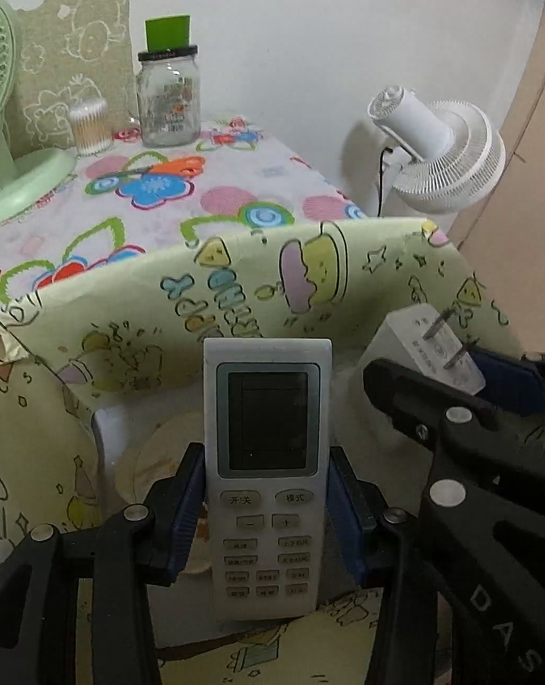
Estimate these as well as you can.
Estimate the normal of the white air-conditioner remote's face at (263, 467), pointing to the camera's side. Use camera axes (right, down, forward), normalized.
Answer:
[0.09, -0.07, -0.99]
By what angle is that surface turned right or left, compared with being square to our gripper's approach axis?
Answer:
Right by 3°
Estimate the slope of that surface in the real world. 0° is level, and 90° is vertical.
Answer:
28°
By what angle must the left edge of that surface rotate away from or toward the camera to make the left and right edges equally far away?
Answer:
Turn it away from the camera by 4°
